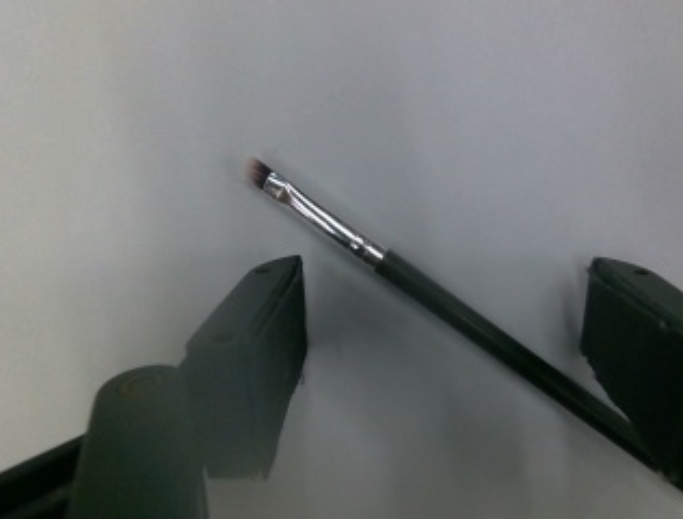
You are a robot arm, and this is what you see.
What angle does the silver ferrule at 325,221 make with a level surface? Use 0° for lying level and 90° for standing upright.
4°
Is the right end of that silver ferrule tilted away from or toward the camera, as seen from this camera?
toward
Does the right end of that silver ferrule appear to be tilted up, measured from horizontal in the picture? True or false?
false
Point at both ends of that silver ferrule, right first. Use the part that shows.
380,261 and 266,178
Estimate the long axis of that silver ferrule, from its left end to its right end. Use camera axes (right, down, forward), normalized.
[0.79, 0.58, -0.17]
